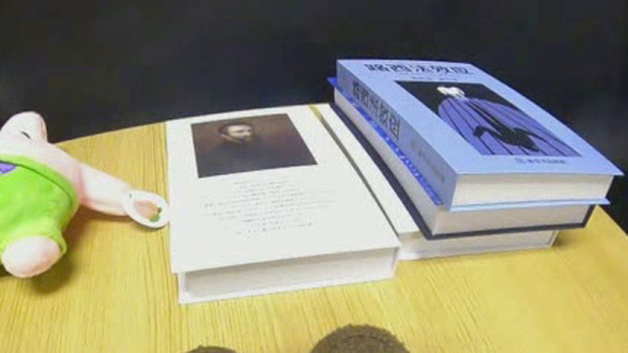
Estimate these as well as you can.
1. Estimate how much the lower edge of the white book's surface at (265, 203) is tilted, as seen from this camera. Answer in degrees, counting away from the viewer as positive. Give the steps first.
Normal (right, down, forward): x=0.02, y=-0.83, z=-0.55
Result: -53
